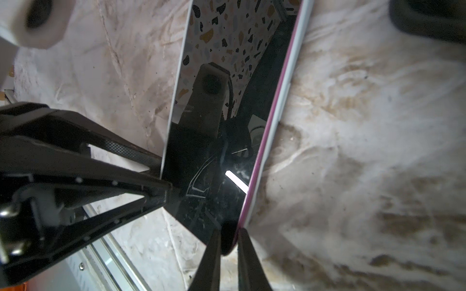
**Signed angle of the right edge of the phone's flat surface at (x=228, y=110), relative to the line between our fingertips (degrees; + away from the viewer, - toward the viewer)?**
-26

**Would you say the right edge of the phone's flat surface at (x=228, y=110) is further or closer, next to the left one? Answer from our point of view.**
Closer.

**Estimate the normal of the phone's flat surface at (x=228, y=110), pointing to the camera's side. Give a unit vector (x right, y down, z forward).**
(-0.42, 0.04, -0.91)

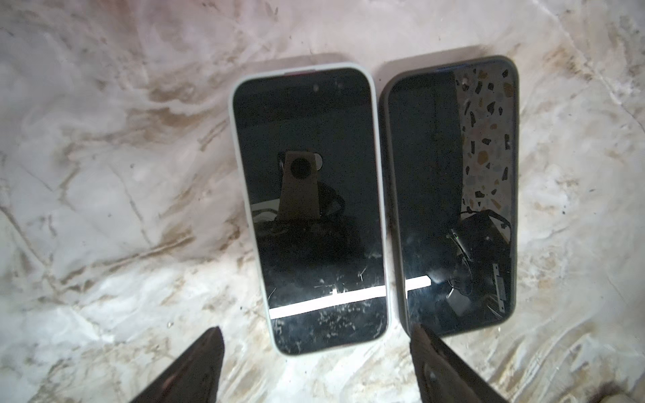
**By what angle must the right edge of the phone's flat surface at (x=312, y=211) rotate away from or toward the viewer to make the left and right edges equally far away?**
Turn it 3° toward the viewer.

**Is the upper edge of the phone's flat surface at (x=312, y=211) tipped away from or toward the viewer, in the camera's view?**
Toward the viewer.

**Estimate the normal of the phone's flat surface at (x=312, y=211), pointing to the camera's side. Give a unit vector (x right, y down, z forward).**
(0.10, 0.15, -0.98)

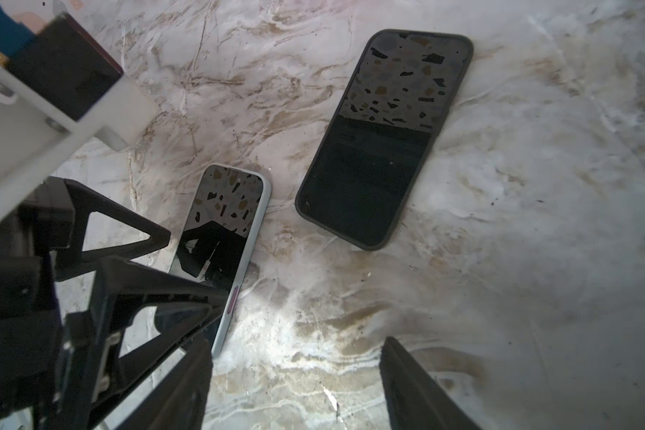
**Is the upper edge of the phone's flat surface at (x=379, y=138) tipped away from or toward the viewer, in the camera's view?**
Away from the viewer.

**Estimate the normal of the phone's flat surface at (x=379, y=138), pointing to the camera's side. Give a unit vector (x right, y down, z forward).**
(-0.29, -0.20, -0.94)

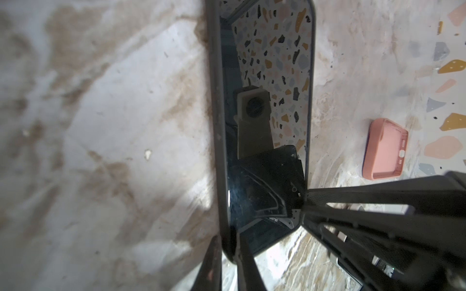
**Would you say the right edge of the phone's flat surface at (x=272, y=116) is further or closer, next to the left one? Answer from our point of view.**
Further.

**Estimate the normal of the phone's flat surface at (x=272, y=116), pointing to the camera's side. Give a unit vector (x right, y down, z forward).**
(0.46, 0.11, -0.88)

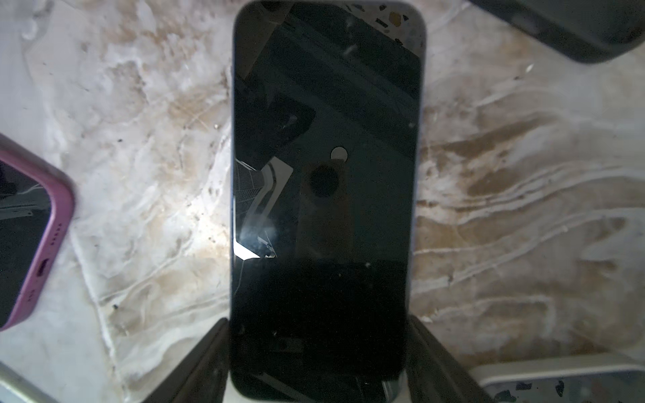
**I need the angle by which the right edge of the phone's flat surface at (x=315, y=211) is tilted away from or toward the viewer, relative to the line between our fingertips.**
2° toward the viewer.

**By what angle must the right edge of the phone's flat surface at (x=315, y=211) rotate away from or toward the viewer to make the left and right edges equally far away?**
Turn it 3° away from the viewer.

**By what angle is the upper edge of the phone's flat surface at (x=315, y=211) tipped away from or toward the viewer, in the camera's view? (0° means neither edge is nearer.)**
5° toward the viewer.

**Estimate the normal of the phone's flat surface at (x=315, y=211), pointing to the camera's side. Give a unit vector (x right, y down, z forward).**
(-0.01, 0.05, -1.00)

